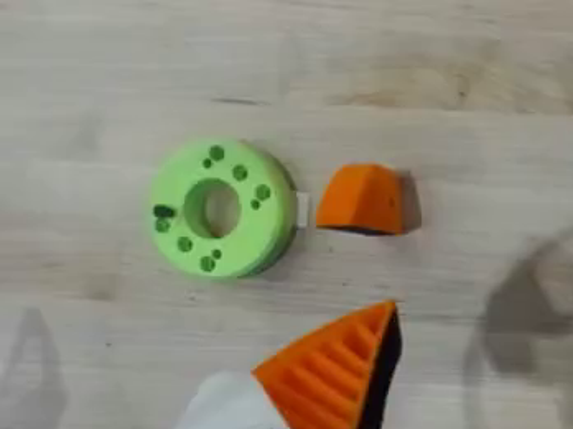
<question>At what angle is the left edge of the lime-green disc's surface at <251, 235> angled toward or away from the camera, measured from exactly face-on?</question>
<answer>away by 29 degrees</answer>
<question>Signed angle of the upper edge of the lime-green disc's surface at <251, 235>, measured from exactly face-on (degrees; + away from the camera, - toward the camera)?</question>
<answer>3</answer>
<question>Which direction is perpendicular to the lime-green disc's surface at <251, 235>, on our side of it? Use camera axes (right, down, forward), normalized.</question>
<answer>(-0.45, -0.08, -0.89)</answer>
